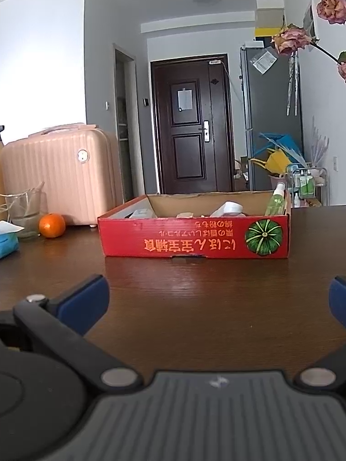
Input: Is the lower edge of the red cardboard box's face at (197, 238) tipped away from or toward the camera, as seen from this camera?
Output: Away
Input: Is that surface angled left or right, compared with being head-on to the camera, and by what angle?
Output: Left by 15°
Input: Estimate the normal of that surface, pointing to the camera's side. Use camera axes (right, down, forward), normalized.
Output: x=-0.30, y=0.34, z=-0.89
